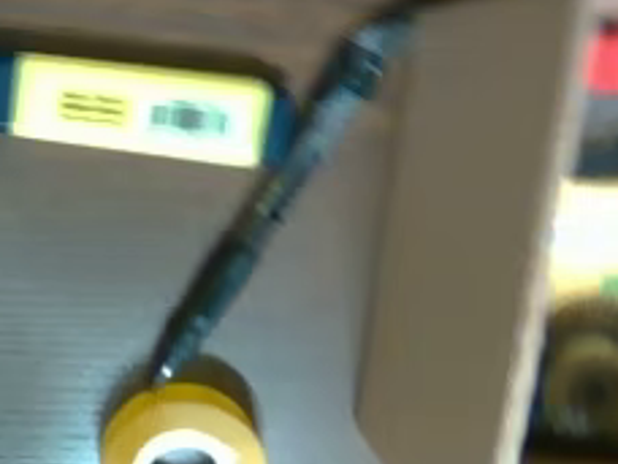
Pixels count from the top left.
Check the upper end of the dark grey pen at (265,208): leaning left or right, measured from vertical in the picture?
Right
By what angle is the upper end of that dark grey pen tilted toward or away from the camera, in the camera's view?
Toward by 1 deg
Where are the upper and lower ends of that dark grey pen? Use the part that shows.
(393,12) and (151,382)
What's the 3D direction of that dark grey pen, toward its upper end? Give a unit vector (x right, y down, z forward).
(0.54, -0.84, -0.02)
